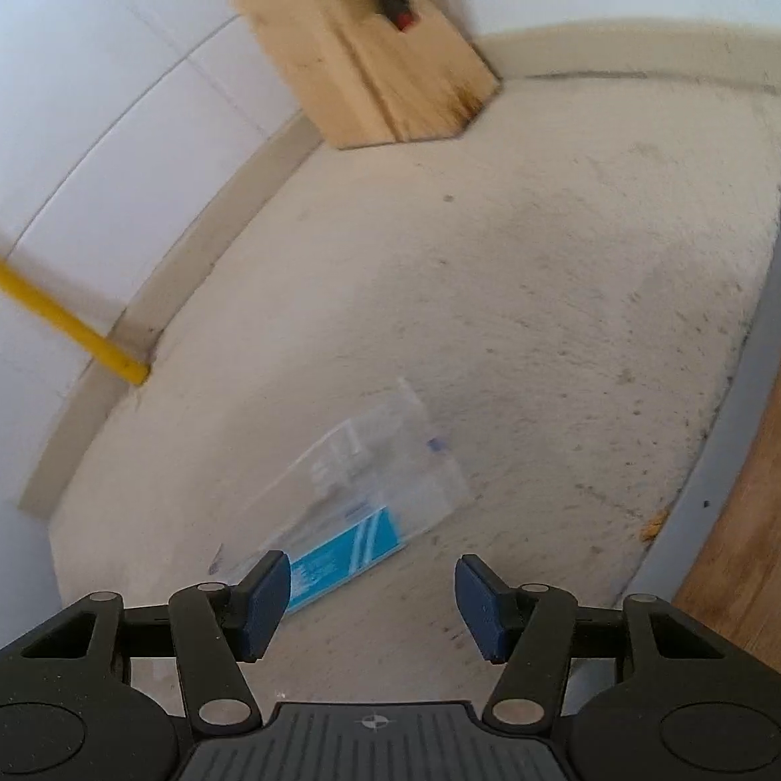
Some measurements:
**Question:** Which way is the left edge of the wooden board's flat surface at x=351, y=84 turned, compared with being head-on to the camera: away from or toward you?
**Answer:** Away

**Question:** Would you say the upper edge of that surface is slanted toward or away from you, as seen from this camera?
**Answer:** Toward

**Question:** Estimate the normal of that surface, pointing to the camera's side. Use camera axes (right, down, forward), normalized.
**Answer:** (-0.53, 0.82, -0.19)

